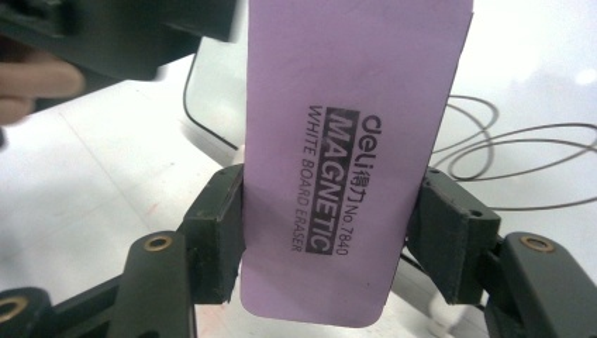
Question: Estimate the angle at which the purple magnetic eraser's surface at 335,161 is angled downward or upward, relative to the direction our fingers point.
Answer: Downward by 1 deg.

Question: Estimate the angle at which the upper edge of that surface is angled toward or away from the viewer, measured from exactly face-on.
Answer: Toward the viewer by 18 deg.

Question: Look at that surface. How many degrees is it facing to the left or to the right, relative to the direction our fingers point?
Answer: To the right by 2 deg.

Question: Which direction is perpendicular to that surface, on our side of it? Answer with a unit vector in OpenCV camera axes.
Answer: x=0.04, y=0.33, z=-0.94

